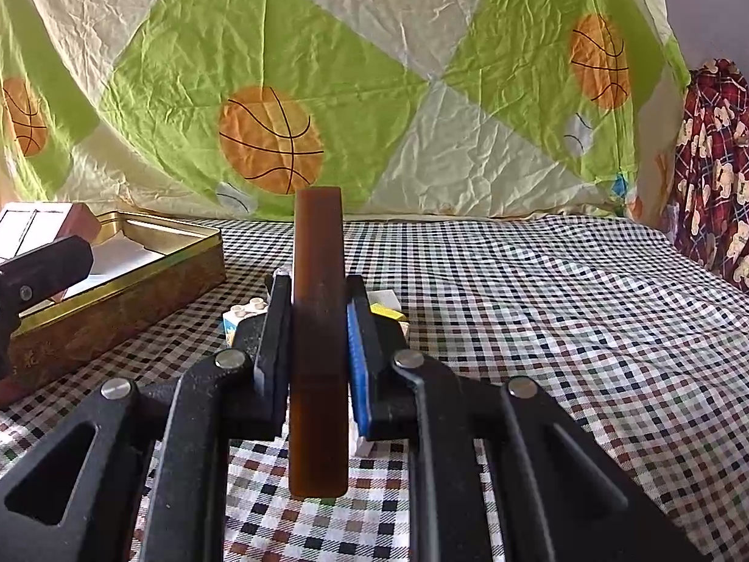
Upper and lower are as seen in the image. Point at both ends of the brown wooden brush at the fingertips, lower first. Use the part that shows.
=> (319, 497) and (318, 187)
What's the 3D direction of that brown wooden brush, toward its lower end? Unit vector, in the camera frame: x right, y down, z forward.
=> [0.08, 0.92, -0.38]
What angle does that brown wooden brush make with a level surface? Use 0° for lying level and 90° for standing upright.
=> 43°
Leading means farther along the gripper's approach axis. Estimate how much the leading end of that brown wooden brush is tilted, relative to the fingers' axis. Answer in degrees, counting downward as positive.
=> -39
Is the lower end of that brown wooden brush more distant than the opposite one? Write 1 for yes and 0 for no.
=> 0
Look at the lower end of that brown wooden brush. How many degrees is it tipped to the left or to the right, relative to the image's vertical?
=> 0°
